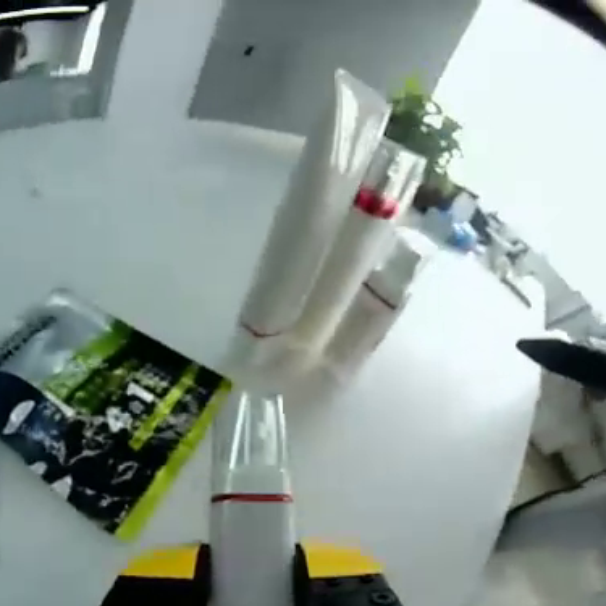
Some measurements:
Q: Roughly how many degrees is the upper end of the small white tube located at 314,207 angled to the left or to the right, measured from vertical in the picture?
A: 24 degrees right
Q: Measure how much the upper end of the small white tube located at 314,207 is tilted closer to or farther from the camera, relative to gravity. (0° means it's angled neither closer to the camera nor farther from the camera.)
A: 4 degrees farther
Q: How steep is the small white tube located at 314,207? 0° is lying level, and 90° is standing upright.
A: 86 degrees
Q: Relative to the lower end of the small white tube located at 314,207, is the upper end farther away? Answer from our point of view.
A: No
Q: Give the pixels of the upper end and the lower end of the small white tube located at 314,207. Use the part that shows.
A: 369,81 and 257,337
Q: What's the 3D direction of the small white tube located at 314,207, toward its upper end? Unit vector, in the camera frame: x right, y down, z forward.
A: x=0.39, y=-0.79, z=-0.47
